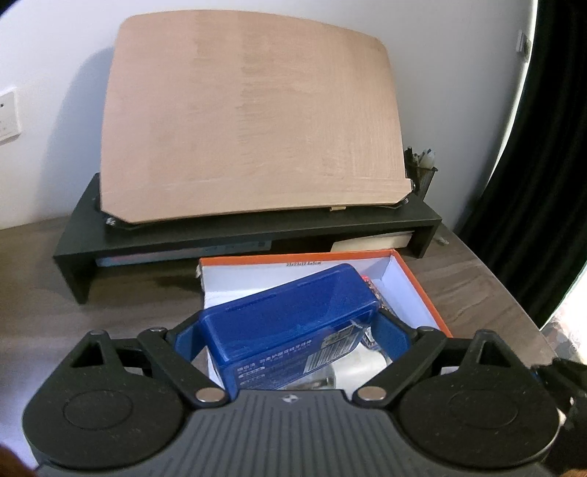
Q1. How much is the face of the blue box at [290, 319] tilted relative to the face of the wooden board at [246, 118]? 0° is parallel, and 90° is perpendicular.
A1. 54 degrees

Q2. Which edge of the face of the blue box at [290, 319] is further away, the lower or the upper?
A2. upper

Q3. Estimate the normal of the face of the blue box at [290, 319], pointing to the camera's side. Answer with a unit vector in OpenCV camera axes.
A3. [0.11, -0.76, -0.64]

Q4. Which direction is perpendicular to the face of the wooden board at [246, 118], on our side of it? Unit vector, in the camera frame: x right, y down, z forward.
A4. [0.35, 0.06, -0.94]

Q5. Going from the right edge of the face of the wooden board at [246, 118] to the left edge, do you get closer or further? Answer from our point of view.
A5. closer

